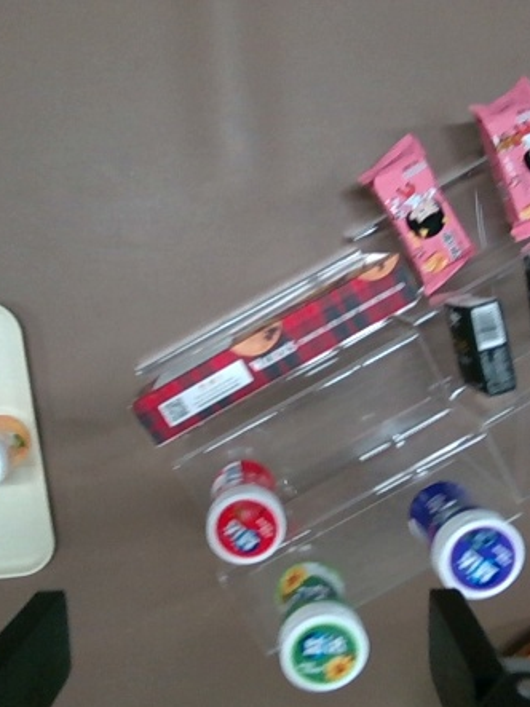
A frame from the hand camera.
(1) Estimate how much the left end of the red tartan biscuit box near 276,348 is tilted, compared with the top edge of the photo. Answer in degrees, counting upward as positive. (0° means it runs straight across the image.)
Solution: -30
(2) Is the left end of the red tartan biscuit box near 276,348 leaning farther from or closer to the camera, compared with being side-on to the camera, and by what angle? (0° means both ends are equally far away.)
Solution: 0°
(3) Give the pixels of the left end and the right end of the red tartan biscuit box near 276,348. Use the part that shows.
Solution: 143,426 and 410,270
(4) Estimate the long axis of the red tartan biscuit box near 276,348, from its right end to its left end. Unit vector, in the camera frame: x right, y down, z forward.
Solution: [-0.86, 0.51, 0.01]
